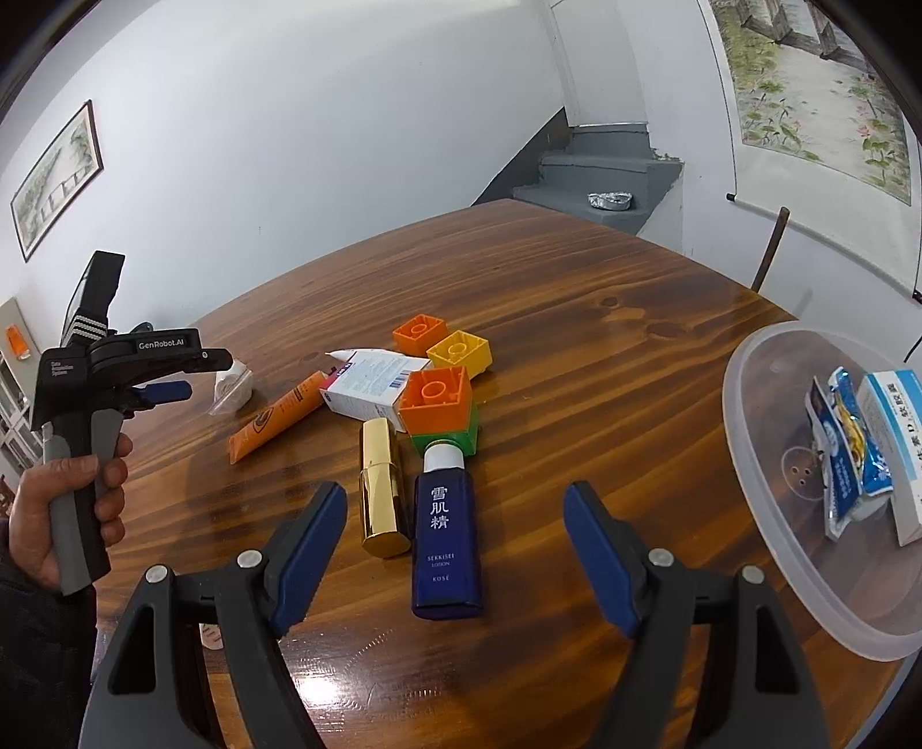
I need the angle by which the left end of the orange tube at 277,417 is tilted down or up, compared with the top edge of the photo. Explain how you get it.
Ends: left 226,456; right 330,379
Result: Down by 37 deg.
